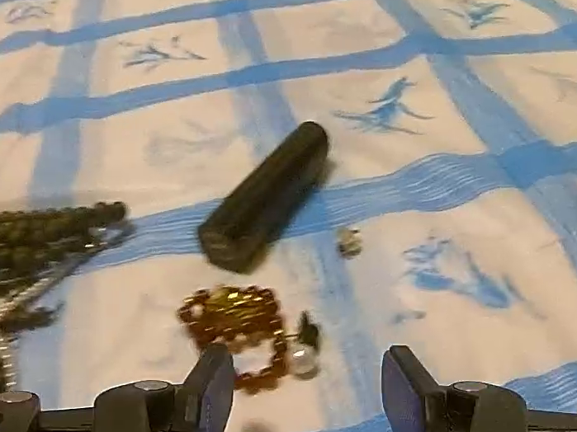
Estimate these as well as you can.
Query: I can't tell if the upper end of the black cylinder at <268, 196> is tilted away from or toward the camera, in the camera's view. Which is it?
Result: away from the camera
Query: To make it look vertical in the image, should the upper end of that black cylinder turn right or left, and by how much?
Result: turn it 39° left
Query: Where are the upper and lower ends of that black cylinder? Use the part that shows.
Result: <324, 129> and <213, 264>
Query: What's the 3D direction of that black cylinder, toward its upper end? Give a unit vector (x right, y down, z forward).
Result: [0.50, -0.65, 0.57]
